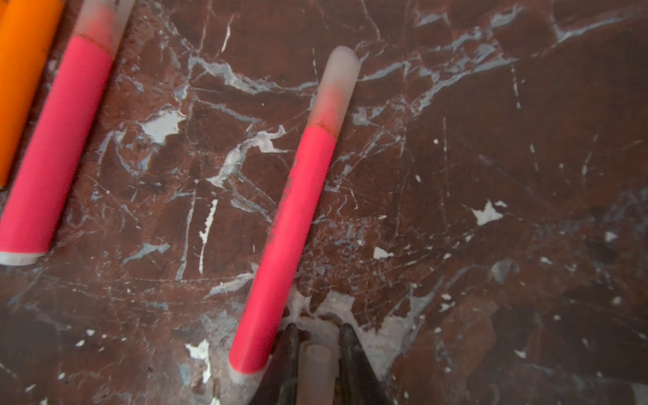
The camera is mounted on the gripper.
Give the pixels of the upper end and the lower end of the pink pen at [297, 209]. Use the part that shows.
[348, 48] and [241, 382]
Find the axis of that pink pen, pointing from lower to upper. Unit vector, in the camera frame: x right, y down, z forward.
(0.31, -0.94, 0.10)
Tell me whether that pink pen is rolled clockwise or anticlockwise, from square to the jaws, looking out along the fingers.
clockwise
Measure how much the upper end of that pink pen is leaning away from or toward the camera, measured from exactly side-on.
3 degrees away
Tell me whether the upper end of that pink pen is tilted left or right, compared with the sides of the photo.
right
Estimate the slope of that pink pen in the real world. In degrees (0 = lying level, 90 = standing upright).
1 degree
